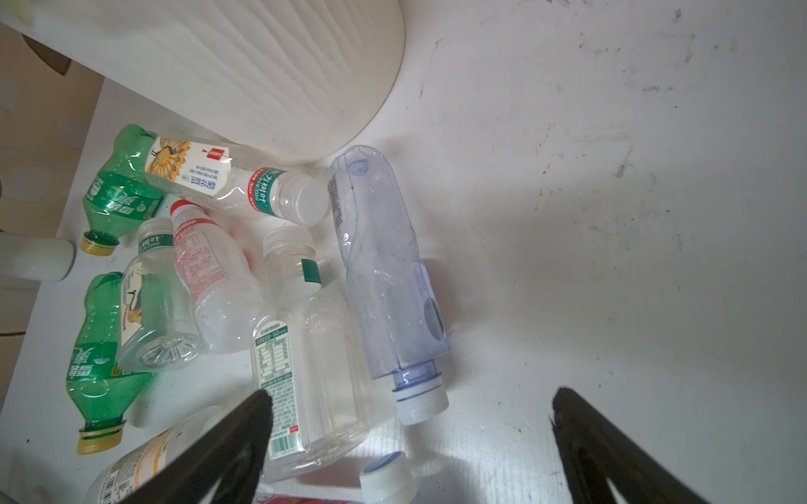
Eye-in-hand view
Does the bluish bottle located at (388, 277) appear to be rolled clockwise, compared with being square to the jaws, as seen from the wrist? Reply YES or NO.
NO
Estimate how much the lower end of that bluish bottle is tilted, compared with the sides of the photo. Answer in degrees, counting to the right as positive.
16
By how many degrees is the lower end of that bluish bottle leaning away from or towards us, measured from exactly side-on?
towards by 17°
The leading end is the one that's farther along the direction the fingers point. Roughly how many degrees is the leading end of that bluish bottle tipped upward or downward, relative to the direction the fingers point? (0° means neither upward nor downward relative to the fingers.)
up by 44°
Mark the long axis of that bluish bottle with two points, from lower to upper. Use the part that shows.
(428, 418) and (351, 146)
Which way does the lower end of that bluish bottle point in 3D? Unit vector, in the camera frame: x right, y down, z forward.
x=0.30, y=0.90, z=-0.31
